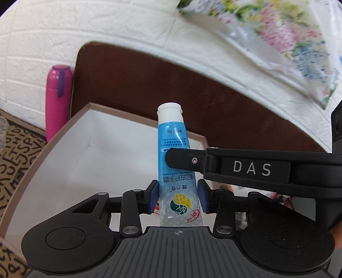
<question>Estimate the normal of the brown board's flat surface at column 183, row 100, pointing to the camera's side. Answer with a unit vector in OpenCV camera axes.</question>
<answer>(-0.02, 0.51, -0.86)</answer>
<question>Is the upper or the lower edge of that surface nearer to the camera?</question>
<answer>upper</answer>
